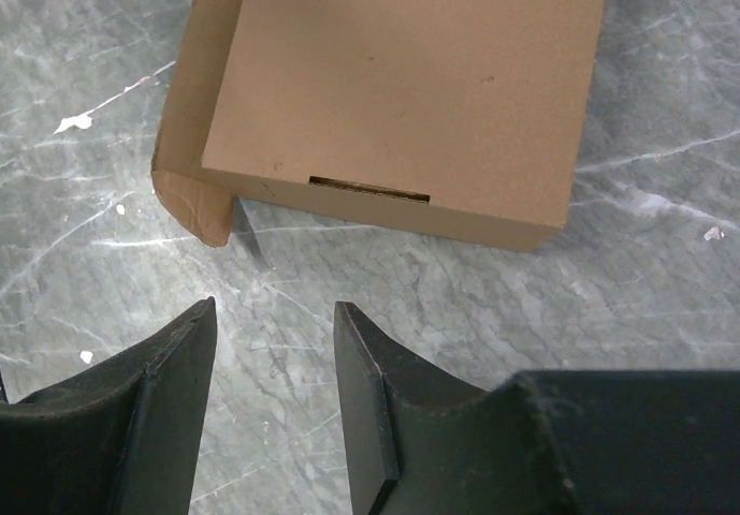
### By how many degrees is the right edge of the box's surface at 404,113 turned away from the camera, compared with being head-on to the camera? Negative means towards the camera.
-1

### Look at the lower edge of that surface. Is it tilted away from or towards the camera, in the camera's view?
Towards the camera

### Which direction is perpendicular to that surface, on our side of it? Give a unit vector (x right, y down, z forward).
[-0.07, -0.11, -0.99]

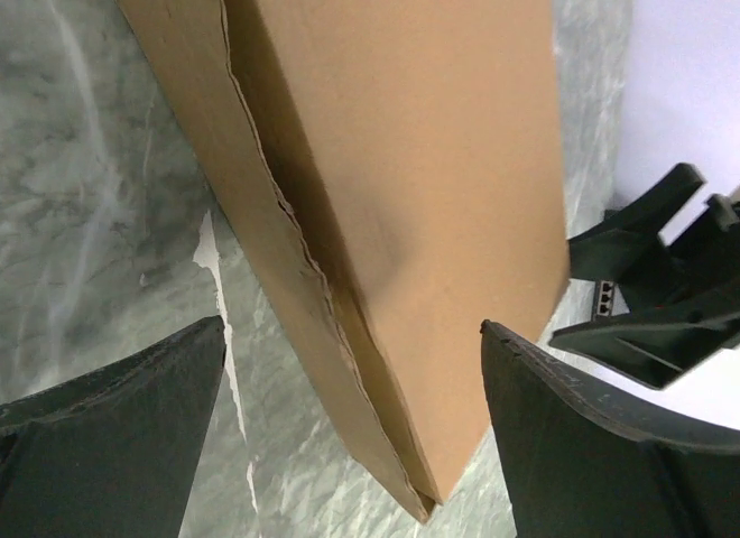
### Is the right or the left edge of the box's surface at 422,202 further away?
The right edge

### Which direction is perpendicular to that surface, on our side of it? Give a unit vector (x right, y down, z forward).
[0.76, 0.16, -0.63]

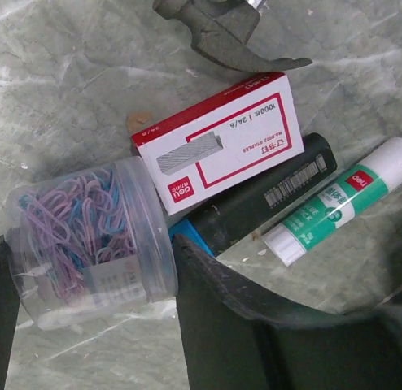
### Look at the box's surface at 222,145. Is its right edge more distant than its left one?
Yes

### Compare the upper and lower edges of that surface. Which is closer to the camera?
The upper edge

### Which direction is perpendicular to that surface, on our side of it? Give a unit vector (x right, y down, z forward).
[0.34, 0.41, -0.85]

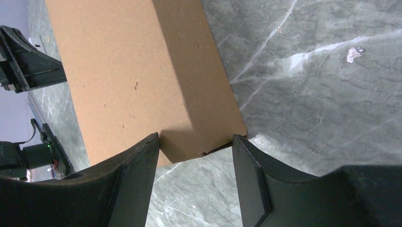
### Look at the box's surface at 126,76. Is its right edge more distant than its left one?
No

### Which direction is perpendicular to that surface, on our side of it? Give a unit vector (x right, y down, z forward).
[-0.63, 0.14, -0.76]

